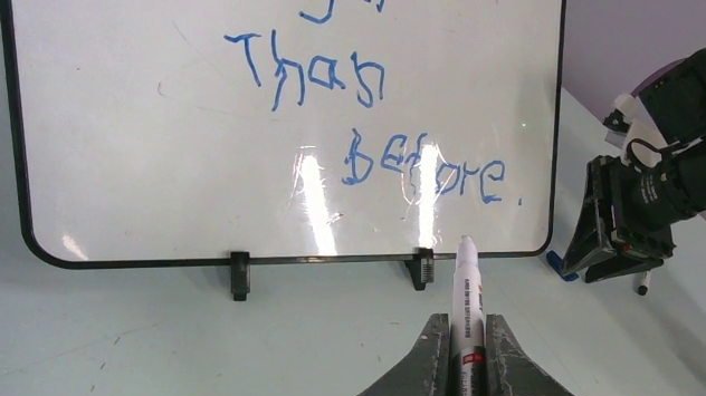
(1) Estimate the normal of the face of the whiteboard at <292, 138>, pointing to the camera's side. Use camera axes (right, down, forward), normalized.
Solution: x=0.23, y=-0.01, z=-0.97
